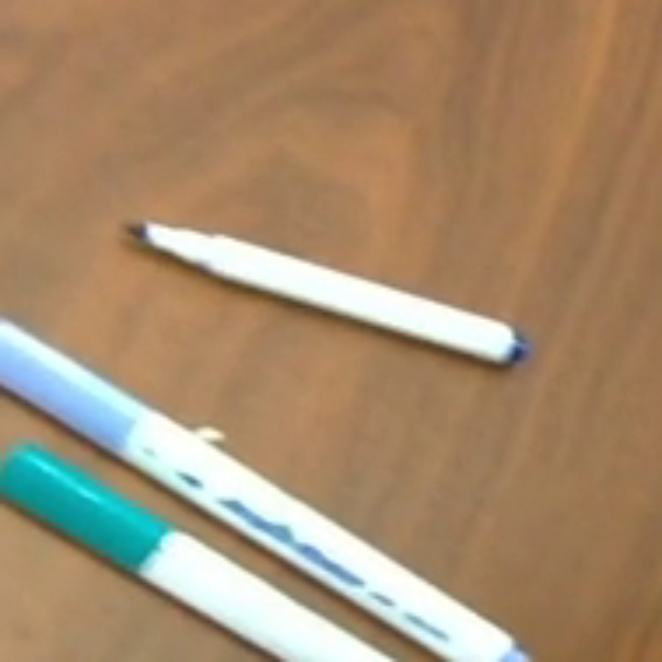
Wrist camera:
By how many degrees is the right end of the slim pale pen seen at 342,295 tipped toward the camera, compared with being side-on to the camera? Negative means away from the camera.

-10

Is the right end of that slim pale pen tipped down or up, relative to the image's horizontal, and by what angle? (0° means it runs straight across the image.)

down by 17 degrees

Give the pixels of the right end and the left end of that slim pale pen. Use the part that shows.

527,352 and 128,227

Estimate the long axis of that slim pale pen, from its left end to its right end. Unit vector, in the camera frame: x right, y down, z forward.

[0.95, 0.25, 0.17]

